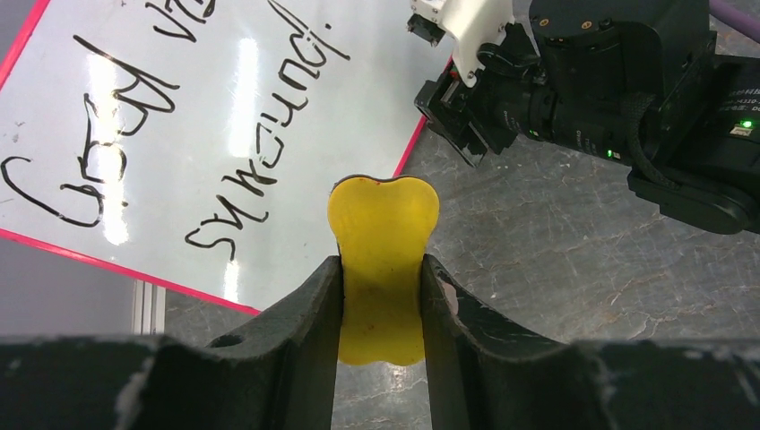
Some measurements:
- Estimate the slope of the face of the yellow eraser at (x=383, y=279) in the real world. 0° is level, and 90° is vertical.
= 26°
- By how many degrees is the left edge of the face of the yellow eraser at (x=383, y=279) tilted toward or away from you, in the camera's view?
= toward me by 2°
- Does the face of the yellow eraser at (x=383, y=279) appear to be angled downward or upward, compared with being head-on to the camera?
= downward
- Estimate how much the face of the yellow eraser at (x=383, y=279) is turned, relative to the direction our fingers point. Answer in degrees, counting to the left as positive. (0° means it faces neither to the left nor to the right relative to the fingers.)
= -2
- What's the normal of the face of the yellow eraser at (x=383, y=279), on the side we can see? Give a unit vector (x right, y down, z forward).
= x=0.02, y=0.26, z=-0.97
